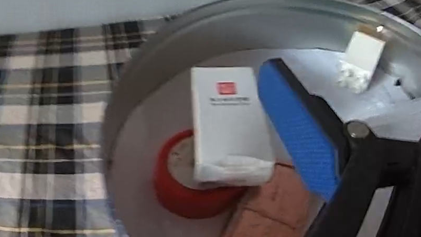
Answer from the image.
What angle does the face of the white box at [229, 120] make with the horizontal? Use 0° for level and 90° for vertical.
1°

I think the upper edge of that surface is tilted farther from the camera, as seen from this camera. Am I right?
yes

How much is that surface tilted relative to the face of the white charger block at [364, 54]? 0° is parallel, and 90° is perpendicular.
20°

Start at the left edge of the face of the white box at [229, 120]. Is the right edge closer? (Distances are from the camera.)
no

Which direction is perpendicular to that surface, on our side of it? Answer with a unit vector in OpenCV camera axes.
[0.12, -0.64, -0.76]

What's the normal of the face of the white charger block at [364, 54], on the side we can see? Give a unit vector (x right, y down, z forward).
[-0.08, -0.40, -0.91]

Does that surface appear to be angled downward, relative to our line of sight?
no

